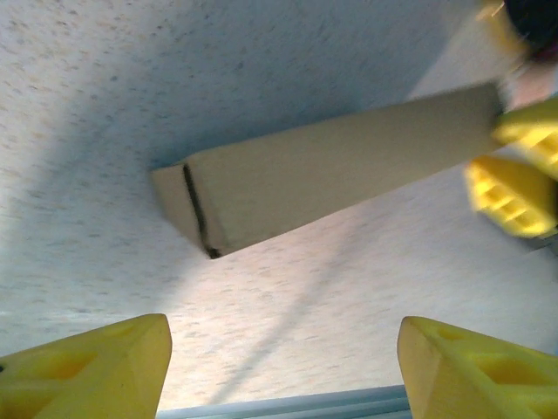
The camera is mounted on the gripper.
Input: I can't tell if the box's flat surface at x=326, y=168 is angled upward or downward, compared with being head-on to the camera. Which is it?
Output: Up.
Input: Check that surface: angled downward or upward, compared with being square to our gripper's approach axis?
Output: Up.
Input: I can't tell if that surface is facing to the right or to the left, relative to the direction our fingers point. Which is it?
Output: Right.
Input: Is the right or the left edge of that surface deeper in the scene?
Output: Right.
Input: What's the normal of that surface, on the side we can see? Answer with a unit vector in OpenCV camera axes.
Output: (0.36, -0.17, -0.92)
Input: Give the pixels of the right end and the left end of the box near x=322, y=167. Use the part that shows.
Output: x=503, y=108 and x=166, y=219
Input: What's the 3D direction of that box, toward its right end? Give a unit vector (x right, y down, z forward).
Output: (0.86, -0.31, 0.39)
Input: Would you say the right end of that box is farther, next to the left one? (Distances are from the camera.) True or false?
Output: True.
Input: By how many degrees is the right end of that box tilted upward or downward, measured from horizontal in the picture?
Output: 18 deg up.
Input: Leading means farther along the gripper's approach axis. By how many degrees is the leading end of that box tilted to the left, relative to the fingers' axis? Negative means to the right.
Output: -59
